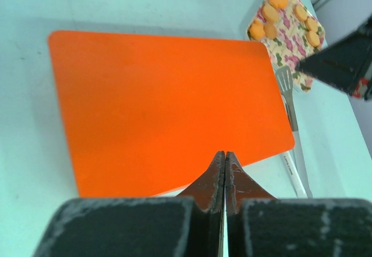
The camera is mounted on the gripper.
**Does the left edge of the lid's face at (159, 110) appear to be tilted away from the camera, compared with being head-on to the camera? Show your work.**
Normal (right, down, forward): x=0.36, y=-0.27, z=-0.89
Result: No

